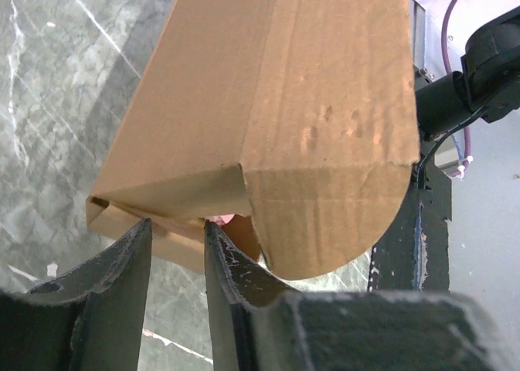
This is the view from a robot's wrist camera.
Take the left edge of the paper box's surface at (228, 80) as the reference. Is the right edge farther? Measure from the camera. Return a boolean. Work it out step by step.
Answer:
Normal (right, down, forward): (-0.50, -0.50, -0.71)
Result: False
